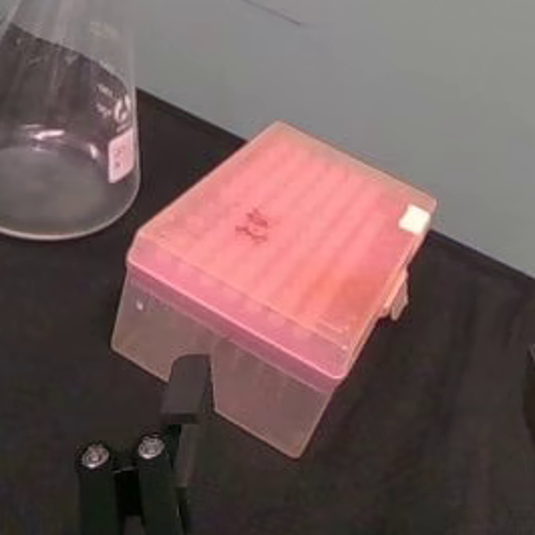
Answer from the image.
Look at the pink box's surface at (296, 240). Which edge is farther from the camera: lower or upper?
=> upper
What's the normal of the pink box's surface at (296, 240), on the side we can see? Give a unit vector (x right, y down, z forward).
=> [0.28, -0.73, -0.62]
